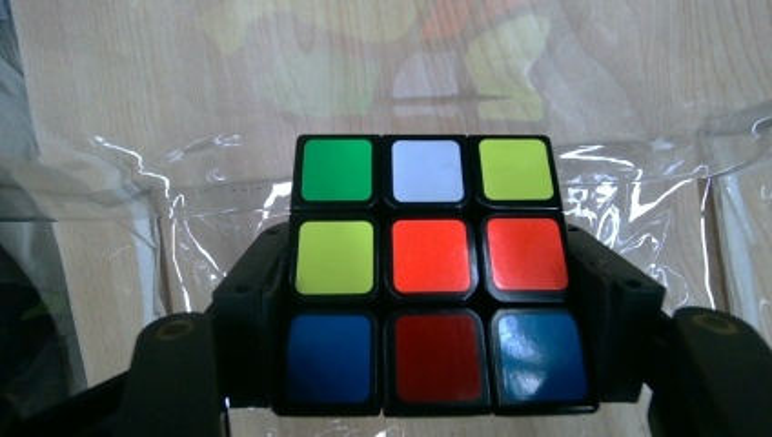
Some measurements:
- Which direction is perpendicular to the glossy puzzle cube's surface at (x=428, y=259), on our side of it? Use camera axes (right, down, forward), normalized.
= x=0.04, y=-0.38, z=-0.92
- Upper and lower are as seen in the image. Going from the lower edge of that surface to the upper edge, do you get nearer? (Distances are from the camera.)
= No.
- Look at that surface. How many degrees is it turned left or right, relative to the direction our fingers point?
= 2 degrees right.
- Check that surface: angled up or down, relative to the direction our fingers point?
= Up.
